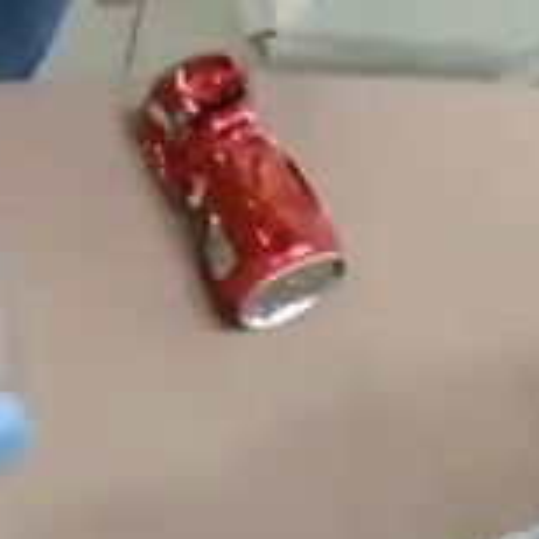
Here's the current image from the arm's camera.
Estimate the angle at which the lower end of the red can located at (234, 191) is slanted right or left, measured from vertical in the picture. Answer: right by 29 deg
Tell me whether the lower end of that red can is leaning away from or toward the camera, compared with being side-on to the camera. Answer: toward the camera
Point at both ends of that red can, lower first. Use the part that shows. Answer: (302, 312) and (167, 71)
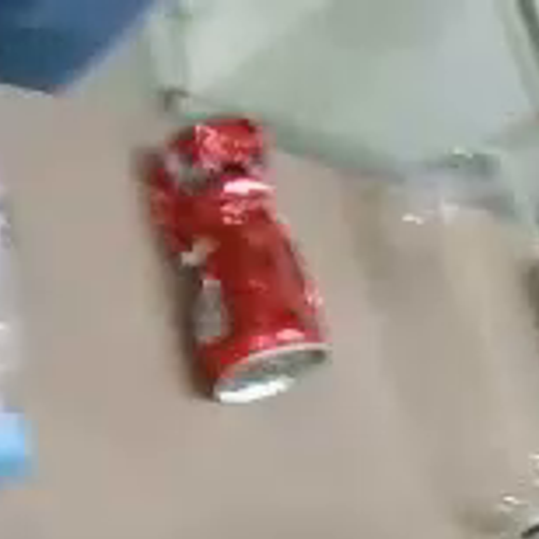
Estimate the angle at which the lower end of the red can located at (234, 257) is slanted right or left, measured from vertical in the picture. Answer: right by 19 deg
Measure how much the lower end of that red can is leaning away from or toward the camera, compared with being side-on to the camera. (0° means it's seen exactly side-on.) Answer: toward the camera by 26 deg
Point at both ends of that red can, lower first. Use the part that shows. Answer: (280, 390) and (190, 125)
